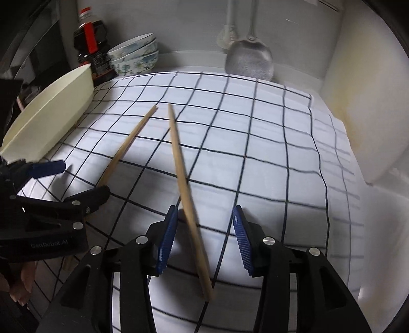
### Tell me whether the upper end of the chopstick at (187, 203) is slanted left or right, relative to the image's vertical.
Left.

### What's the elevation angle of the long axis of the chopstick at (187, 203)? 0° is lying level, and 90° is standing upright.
0°.

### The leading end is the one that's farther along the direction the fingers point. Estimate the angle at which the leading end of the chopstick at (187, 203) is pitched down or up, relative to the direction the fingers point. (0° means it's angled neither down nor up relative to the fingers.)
Up by 42°.

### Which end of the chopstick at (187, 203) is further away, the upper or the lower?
The upper end.

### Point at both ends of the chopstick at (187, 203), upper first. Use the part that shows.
(169, 103) and (211, 300)

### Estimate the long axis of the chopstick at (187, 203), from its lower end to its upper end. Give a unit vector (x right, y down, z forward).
[-0.24, -0.79, 0.57]

